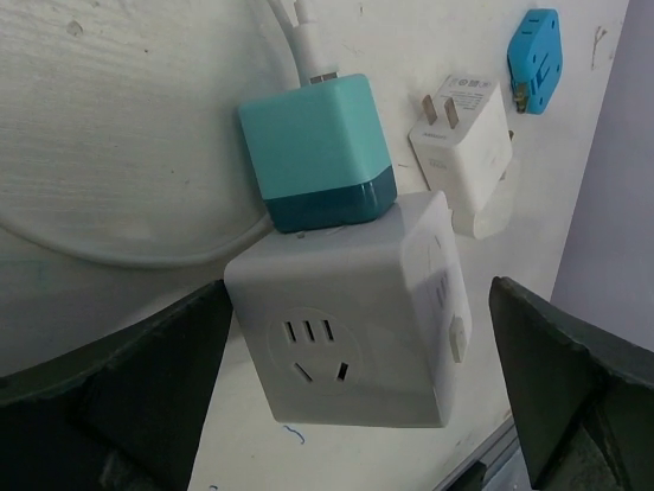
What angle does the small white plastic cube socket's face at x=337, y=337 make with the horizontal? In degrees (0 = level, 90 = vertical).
66 degrees

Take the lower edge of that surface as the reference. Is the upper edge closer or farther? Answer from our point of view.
Closer

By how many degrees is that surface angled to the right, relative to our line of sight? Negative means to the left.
-23

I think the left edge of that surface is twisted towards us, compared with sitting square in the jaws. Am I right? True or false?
False

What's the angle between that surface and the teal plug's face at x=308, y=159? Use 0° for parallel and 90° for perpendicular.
2 degrees

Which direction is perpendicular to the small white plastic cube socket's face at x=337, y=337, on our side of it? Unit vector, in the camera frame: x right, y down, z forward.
[-0.35, 0.37, -0.86]

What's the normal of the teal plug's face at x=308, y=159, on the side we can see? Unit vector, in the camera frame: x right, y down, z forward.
[-0.37, 0.34, -0.86]

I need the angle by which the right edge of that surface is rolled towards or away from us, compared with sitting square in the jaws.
Towards us by 16 degrees

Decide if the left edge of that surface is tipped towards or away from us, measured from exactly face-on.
Away from us

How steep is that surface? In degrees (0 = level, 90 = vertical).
68 degrees

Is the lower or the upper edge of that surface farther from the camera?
The lower edge

